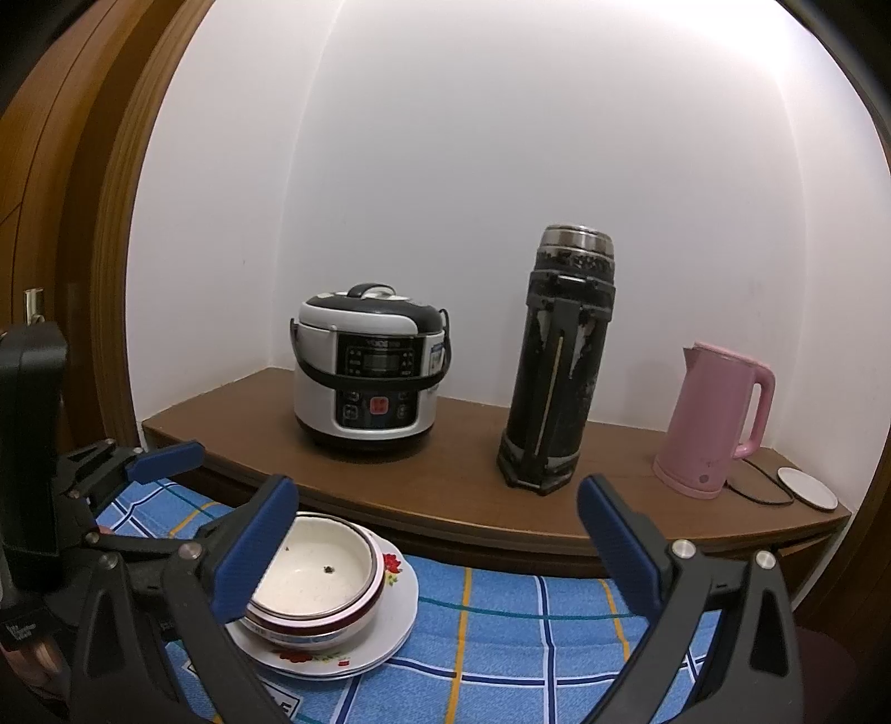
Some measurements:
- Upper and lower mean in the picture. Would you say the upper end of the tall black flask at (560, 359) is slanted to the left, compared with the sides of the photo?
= No.
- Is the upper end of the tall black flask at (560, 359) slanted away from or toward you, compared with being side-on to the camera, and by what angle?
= Toward me by 9°.
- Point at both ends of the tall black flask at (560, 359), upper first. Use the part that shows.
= (578, 226) and (530, 491)
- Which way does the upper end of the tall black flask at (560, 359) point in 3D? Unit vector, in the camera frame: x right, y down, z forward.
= [0.12, -0.97, -0.19]
